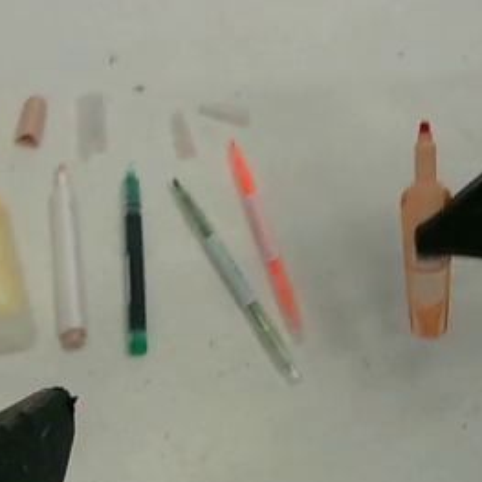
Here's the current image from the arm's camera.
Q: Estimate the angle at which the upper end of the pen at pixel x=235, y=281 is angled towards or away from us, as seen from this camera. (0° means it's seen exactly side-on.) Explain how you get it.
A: Ends: upper x=173, y=180; lower x=296, y=380
Axis, lower to upper (right, down, forward): (-0.51, -0.81, 0.29)
Result: 15° away
